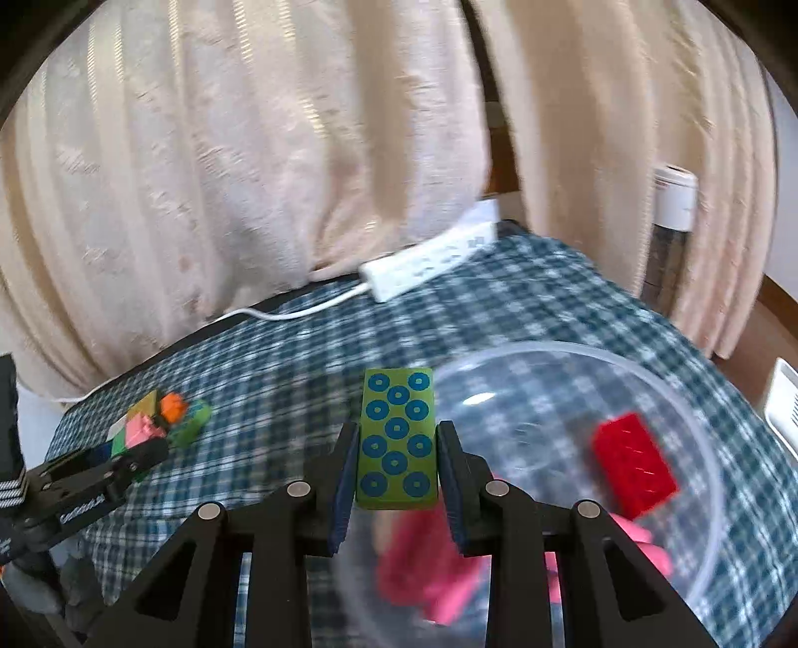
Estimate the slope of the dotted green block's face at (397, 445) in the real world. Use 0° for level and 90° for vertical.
16 deg
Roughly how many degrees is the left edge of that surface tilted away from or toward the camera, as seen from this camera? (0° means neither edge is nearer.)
Away by 4 deg
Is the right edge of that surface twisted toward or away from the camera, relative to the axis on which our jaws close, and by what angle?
Toward by 3 deg
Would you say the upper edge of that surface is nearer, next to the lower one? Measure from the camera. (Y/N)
N
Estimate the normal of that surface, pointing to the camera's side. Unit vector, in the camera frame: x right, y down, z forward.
[-0.05, -0.67, -0.74]
